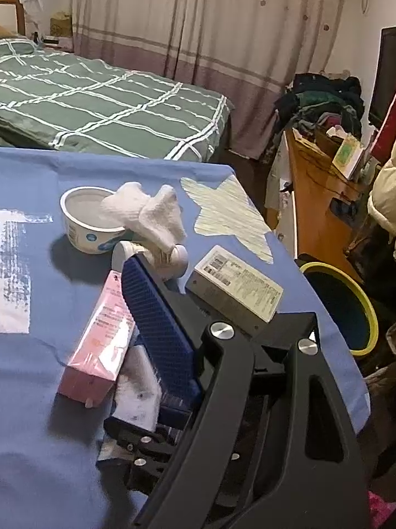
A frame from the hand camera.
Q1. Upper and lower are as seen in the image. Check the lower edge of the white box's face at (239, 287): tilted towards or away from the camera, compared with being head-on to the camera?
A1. Towards.

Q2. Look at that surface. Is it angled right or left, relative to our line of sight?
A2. Right.

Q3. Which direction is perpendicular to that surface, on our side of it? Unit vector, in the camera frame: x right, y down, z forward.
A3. x=0.37, y=-0.72, z=-0.59

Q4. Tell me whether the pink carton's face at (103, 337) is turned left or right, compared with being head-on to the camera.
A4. Right.

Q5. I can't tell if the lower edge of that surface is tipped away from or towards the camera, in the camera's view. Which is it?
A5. Towards.

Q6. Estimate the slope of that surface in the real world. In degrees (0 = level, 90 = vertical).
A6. 1°.

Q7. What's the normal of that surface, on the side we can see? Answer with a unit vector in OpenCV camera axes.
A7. x=0.38, y=-0.72, z=-0.57

